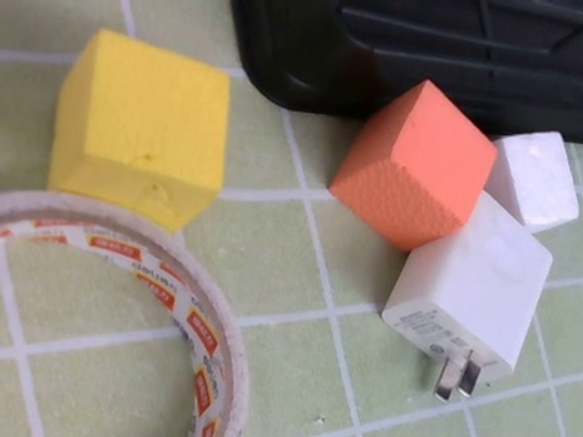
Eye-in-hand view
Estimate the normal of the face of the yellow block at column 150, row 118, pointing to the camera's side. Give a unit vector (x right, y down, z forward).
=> [0.45, -0.31, -0.84]
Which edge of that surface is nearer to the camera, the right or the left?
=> Left
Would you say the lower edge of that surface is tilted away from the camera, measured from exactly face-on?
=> No
